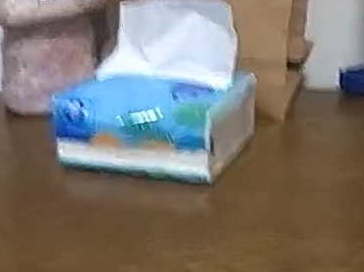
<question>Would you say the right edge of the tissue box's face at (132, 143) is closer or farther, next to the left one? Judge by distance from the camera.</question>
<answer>closer</answer>
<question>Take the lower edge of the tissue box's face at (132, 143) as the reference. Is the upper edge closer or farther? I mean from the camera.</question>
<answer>closer</answer>
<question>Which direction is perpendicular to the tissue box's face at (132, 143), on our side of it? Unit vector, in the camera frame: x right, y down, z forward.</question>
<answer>x=-0.39, y=0.36, z=-0.85</answer>
